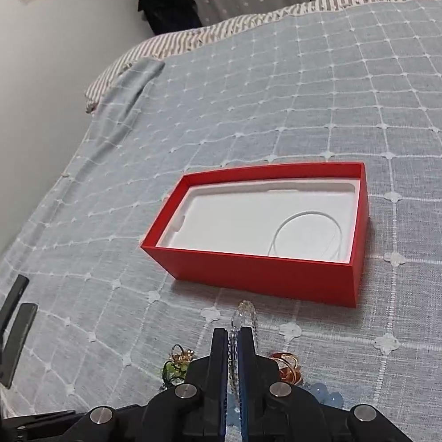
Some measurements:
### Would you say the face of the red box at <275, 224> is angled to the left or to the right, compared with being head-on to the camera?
left

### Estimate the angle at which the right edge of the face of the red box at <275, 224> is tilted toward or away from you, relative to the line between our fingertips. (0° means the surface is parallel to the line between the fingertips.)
25° toward

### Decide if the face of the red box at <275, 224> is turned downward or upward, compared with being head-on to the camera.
up

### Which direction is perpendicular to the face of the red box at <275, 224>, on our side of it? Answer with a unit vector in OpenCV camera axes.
(-0.45, -0.60, -0.66)

